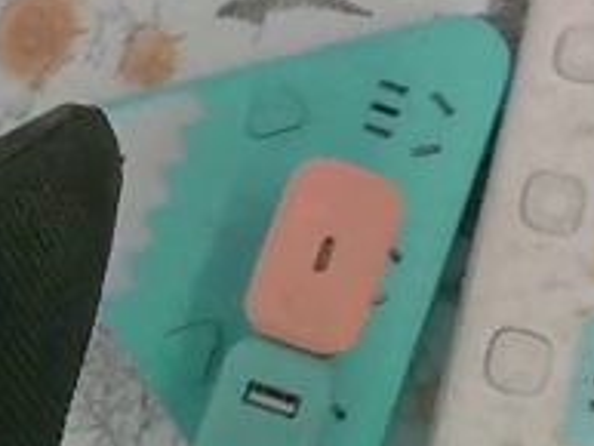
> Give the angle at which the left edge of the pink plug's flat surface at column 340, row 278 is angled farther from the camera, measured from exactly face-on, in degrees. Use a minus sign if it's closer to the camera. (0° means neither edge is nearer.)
5
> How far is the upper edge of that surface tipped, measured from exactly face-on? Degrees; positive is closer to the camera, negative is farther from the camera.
-1
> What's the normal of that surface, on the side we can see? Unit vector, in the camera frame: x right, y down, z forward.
x=-0.11, y=-0.07, z=-0.99
